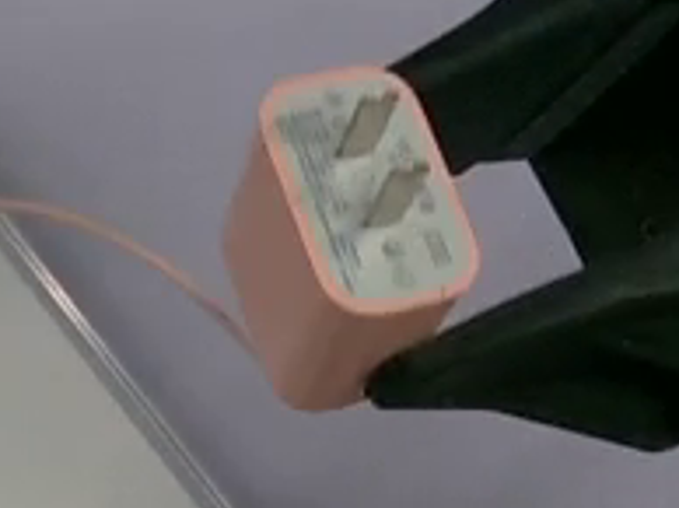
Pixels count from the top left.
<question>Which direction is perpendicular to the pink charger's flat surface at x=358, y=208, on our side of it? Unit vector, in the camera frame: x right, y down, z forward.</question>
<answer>x=0.13, y=-0.37, z=-0.92</answer>
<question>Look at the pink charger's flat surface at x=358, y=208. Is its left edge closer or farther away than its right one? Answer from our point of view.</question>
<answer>Closer</answer>
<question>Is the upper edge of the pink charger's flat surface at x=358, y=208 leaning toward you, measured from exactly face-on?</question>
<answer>Nope</answer>
